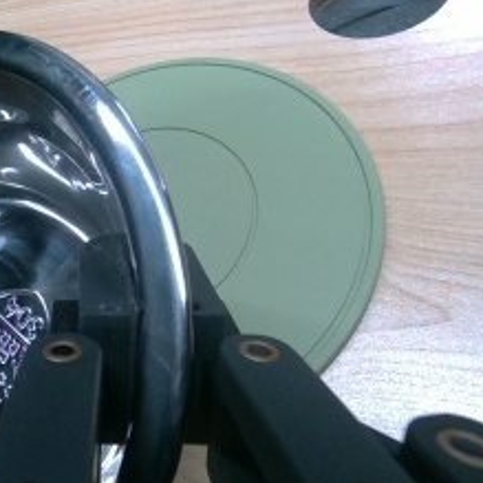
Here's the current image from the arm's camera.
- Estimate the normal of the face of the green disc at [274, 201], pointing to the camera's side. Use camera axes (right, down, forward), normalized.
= [-0.13, -0.43, -0.90]
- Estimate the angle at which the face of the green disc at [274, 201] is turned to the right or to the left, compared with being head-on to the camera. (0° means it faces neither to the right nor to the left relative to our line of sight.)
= 5° left
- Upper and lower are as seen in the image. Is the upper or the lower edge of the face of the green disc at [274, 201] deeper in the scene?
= upper
